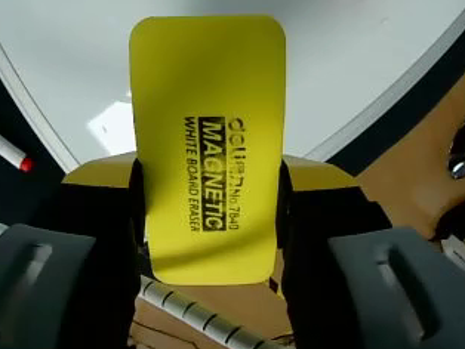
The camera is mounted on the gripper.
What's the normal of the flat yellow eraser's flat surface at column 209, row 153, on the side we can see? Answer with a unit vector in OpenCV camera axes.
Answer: (0.08, 0.43, -0.90)
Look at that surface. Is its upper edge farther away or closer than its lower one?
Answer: closer
